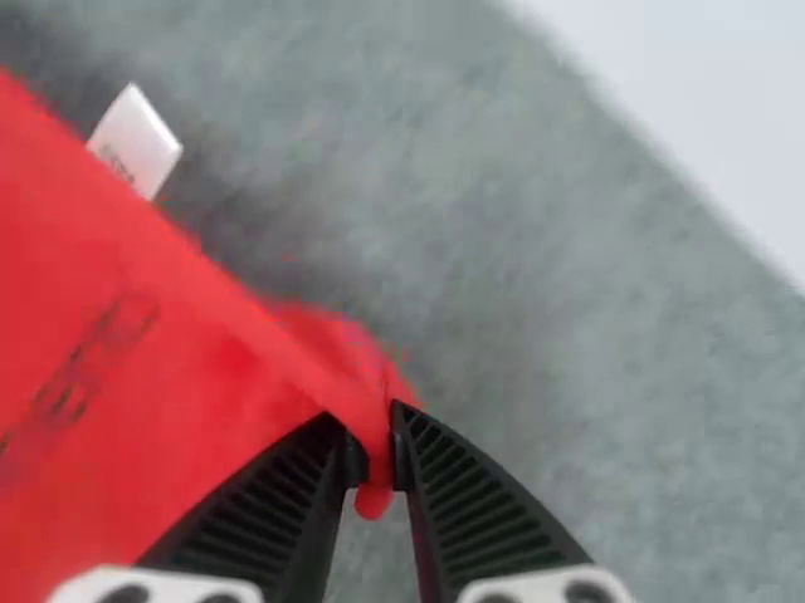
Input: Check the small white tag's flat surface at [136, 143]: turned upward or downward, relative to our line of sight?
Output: up
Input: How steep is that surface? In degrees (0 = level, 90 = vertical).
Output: 1 degree
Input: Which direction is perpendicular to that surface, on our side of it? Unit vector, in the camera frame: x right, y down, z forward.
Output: [0.44, -0.08, -0.89]
